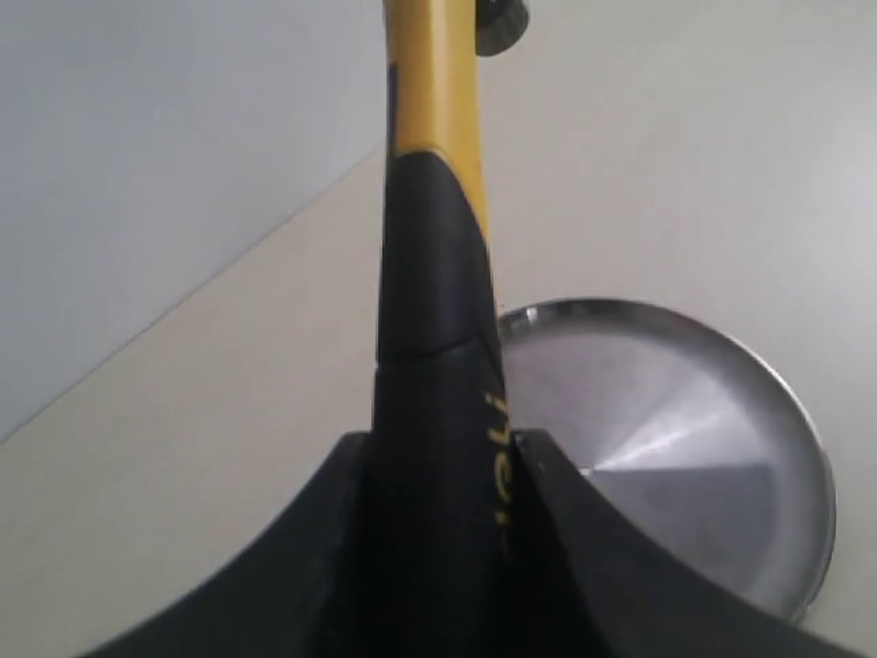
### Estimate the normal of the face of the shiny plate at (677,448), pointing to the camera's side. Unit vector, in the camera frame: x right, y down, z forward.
(-0.22, -0.58, -0.78)

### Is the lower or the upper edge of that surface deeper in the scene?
the upper edge

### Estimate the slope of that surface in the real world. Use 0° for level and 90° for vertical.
2 degrees

